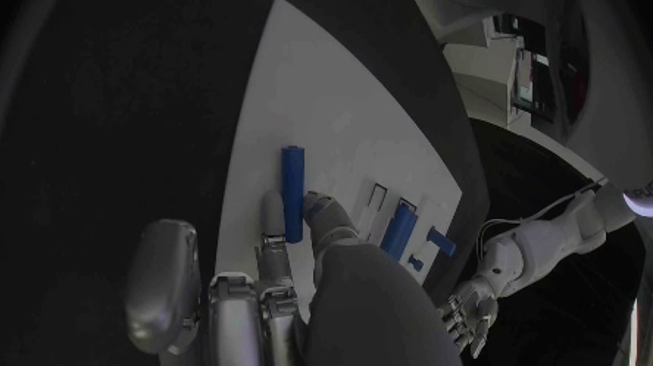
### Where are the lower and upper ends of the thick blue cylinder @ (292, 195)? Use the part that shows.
(294, 243) and (291, 146)

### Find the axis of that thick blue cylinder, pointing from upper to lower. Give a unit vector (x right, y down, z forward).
[-0.04, 0.94, 0.34]

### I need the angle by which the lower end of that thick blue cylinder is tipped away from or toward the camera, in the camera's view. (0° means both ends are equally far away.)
away by 24 degrees

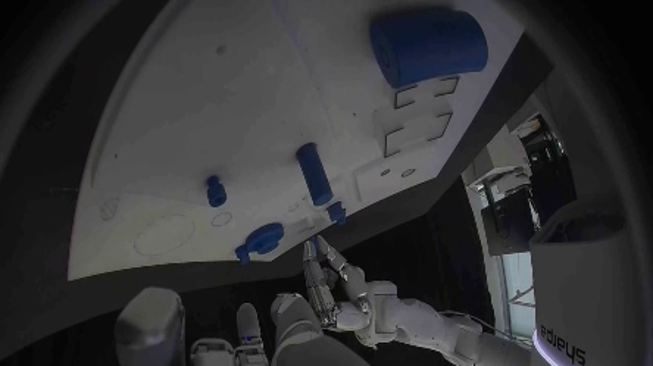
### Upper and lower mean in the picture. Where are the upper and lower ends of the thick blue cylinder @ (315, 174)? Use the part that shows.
(304, 145) and (325, 203)

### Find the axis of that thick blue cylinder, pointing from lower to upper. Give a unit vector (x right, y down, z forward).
[-0.35, -0.85, 0.39]

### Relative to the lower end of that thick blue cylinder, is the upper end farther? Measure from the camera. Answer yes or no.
yes

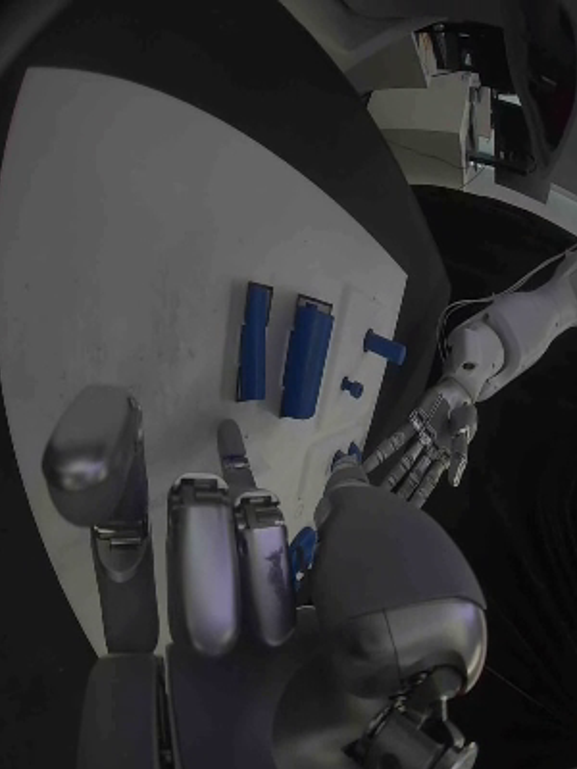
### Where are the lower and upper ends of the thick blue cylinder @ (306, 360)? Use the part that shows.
(295, 418) and (317, 300)

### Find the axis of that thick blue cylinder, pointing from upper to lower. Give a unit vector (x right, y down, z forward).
[-0.19, 0.95, 0.24]

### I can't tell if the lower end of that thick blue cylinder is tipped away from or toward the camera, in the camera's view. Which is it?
away

